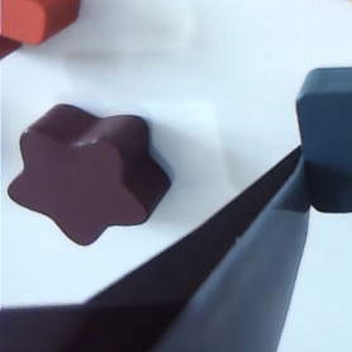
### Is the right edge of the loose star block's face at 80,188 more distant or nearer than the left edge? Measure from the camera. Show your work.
Normal (right, down, forward): [-0.35, 0.58, -0.73]
Result: nearer

